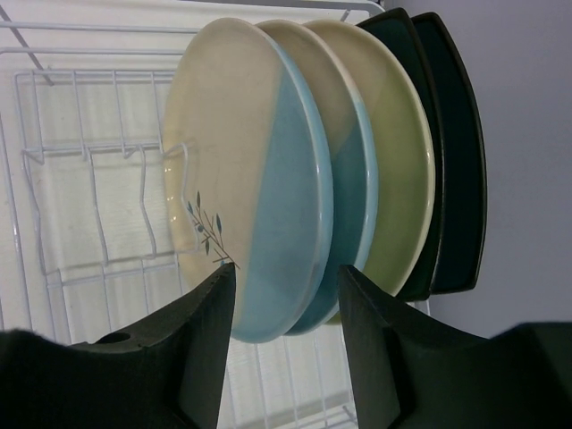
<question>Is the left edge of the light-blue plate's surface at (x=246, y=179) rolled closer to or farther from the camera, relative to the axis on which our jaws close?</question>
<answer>Farther from the camera</answer>
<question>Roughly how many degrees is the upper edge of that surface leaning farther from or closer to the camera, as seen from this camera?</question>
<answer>7 degrees closer to the camera</answer>
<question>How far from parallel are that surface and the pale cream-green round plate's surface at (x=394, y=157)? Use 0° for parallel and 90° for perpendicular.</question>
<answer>3 degrees</answer>
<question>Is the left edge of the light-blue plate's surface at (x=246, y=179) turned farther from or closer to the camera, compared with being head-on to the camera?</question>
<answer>Farther from the camera</answer>
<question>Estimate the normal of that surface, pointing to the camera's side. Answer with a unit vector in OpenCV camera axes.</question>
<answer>(-0.79, 0.12, -0.60)</answer>
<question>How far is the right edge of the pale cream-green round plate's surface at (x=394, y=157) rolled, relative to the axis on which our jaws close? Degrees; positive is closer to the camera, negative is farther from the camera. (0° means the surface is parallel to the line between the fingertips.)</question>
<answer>49</answer>
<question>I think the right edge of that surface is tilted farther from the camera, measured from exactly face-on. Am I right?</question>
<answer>No</answer>
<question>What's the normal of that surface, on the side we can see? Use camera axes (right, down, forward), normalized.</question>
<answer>(-0.77, 0.10, -0.64)</answer>
